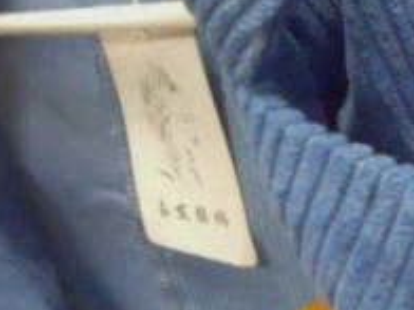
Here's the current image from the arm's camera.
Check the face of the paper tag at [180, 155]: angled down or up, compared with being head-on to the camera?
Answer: down
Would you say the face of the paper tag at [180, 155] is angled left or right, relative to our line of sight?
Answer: left
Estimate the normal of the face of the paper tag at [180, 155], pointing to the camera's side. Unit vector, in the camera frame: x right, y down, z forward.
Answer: (-0.65, 0.30, -0.70)
